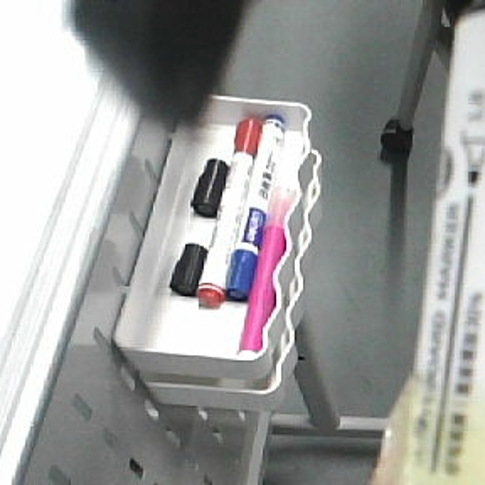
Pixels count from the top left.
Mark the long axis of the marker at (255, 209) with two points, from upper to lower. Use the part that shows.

(276, 115) and (235, 300)

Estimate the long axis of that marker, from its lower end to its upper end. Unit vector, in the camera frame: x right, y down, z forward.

x=0.19, y=-0.77, z=0.61

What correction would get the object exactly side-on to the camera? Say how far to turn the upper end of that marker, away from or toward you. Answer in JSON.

{"turn": "toward", "degrees": 40}

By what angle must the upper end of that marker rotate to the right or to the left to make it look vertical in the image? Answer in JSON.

{"turn": "left", "degrees": 13}

